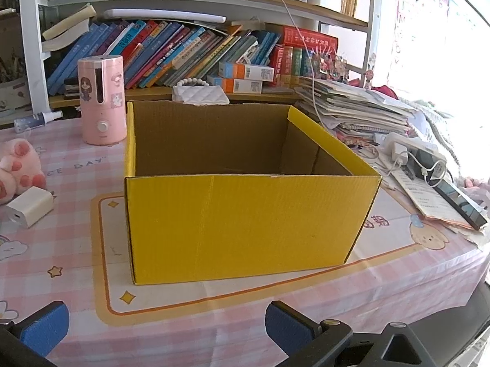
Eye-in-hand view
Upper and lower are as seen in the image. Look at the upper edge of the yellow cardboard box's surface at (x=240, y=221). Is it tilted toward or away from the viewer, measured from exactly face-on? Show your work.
Normal (right, down, forward): x=0.30, y=0.52, z=-0.80
Result: toward
